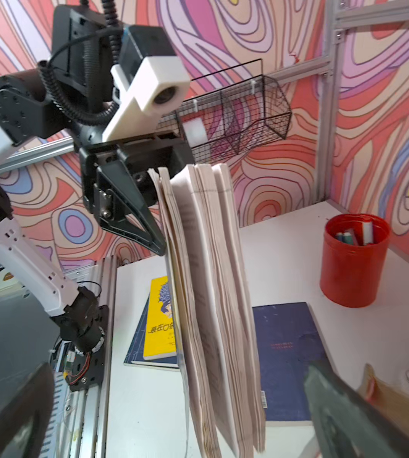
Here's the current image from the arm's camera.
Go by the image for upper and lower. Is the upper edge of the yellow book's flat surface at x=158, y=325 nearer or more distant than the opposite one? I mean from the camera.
more distant
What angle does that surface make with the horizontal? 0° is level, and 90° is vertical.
3 degrees
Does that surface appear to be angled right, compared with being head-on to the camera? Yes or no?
no
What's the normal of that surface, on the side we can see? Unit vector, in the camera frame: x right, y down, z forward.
x=-0.23, y=-0.79, z=-0.57
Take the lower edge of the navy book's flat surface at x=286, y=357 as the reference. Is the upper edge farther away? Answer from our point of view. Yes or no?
yes
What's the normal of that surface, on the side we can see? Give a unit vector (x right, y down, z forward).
x=-0.16, y=-0.81, z=-0.56
